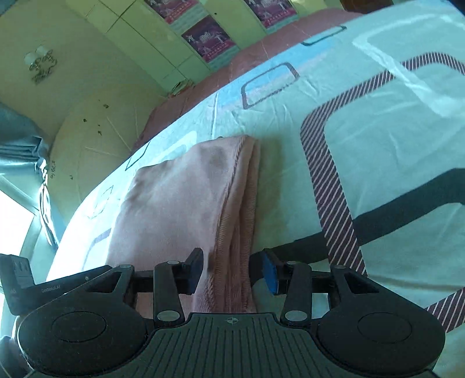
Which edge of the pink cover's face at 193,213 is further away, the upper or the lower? Upper.
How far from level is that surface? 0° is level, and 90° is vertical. 4 deg.
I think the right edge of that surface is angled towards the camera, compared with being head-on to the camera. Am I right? Yep.
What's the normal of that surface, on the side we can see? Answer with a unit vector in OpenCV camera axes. x=-0.54, y=-0.54, z=-0.65
